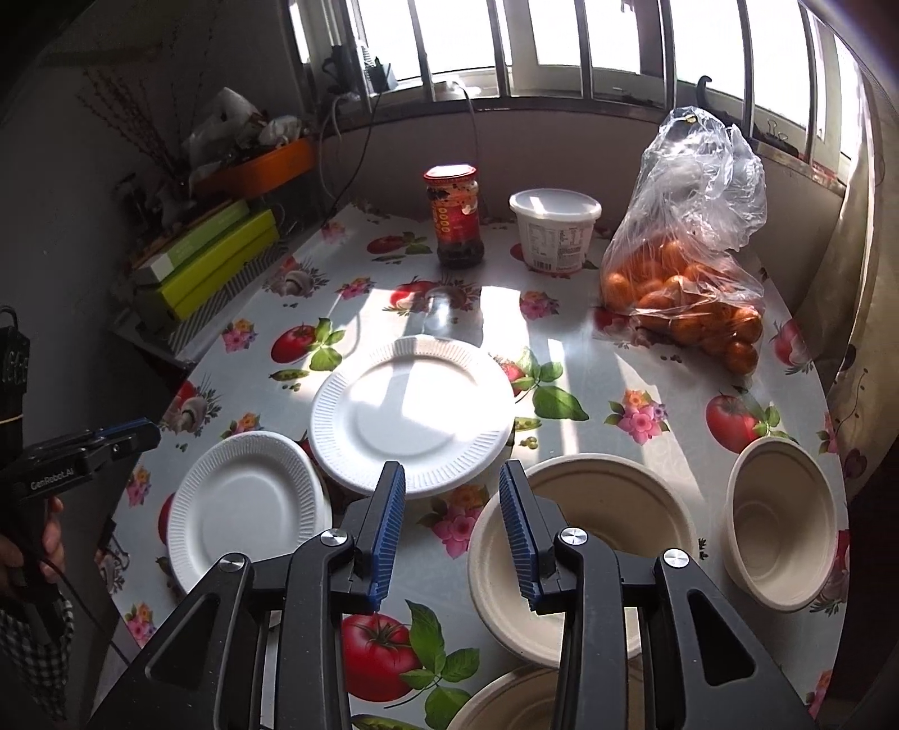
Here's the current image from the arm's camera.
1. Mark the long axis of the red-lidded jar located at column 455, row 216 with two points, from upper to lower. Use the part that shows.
column 450, row 164 and column 460, row 268
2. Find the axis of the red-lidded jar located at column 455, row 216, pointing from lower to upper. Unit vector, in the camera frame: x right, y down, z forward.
x=-0.09, y=-0.69, z=-0.71
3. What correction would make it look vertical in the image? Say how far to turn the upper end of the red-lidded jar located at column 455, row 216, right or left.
Turn it 5° right
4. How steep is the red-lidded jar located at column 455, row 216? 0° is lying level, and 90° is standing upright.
87°
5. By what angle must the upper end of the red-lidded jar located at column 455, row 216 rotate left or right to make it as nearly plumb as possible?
Turn it 3° left
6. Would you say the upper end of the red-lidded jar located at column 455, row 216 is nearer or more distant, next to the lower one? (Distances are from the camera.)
Nearer
